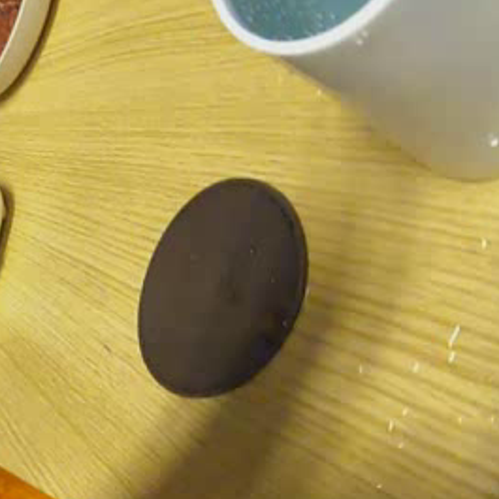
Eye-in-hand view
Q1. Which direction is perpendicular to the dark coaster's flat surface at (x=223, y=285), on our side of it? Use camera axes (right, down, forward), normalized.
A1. [-0.63, -0.22, -0.74]

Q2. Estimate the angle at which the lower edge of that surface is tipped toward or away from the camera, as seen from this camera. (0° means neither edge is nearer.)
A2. toward the camera by 15°

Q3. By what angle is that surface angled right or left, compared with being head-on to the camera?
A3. left by 42°

